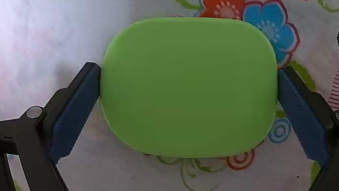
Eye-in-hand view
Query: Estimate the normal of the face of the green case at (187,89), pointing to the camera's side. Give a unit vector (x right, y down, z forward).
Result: x=-0.09, y=0.09, z=-0.99
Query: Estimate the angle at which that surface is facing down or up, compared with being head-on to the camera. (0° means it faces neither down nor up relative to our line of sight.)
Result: 4 deg down.
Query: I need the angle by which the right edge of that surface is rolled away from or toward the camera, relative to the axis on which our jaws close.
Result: 1 deg toward.
